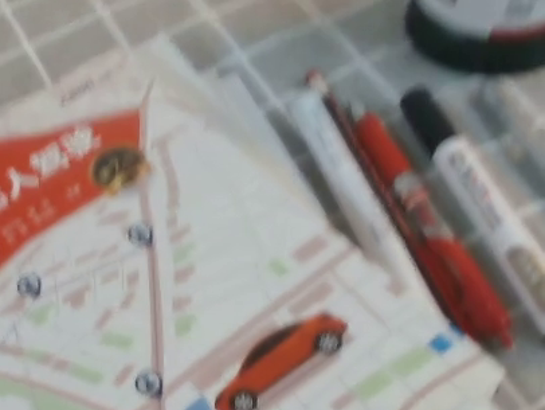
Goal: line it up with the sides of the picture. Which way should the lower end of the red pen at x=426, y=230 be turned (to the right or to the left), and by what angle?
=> turn it 29 degrees left
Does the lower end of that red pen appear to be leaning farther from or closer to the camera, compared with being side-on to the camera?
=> closer
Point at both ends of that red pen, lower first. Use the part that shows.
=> x=494, y=353 and x=361, y=111
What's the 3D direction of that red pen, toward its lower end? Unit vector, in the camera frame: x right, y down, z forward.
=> (0.33, 0.75, -0.57)
